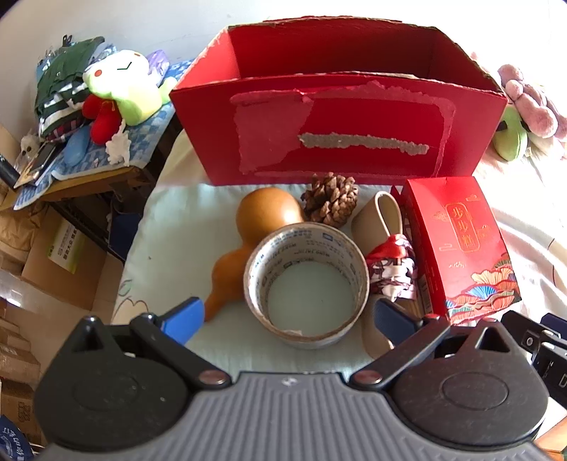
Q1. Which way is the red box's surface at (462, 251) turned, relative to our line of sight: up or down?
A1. Up.

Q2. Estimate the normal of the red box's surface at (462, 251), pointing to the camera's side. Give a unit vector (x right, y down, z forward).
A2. x=-0.12, y=-0.50, z=-0.86

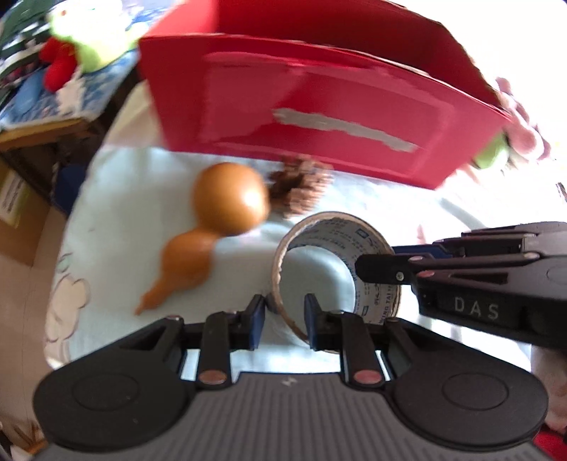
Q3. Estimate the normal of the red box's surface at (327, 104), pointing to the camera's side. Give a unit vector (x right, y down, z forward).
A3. x=-0.08, y=0.93, z=-0.36

